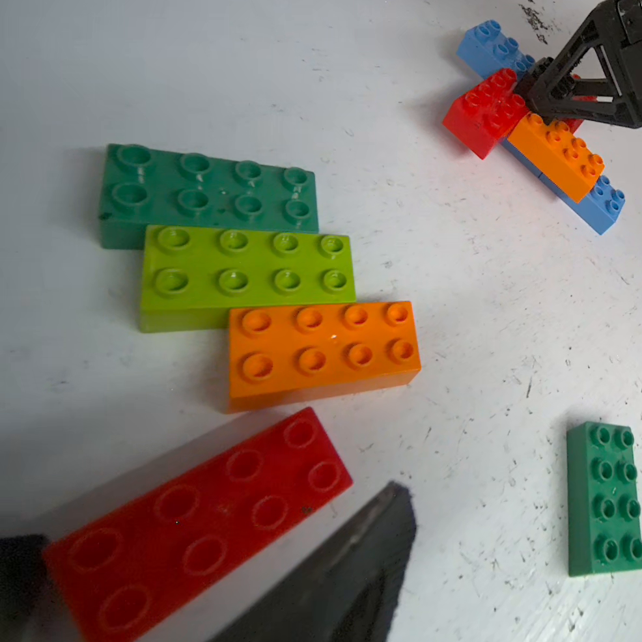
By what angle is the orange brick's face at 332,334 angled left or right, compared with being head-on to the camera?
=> 10 degrees right
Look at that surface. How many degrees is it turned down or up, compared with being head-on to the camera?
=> 23 degrees up
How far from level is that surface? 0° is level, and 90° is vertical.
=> 1 degree
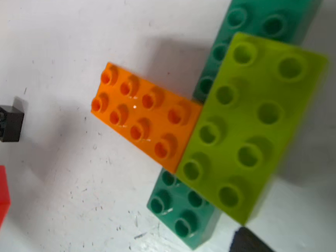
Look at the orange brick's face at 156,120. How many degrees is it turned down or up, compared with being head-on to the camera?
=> 2 degrees up
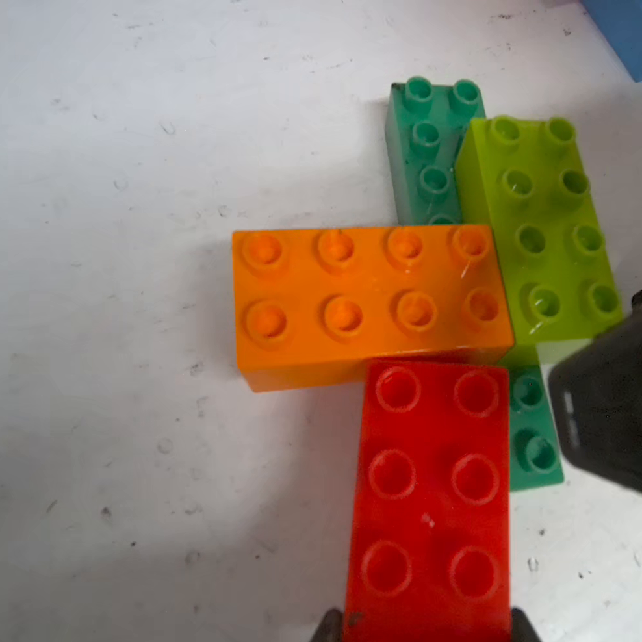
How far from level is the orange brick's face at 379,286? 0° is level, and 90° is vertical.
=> 3 degrees
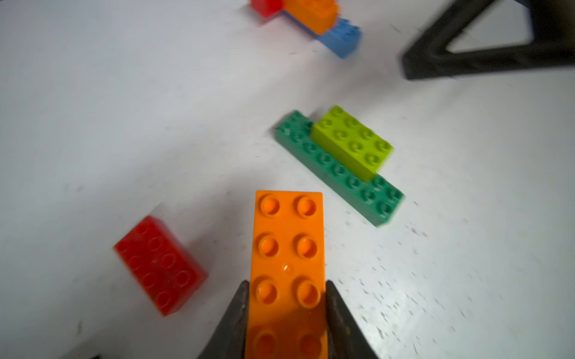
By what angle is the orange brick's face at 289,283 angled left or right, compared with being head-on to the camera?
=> 4 degrees right
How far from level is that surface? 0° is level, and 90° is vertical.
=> 2 degrees
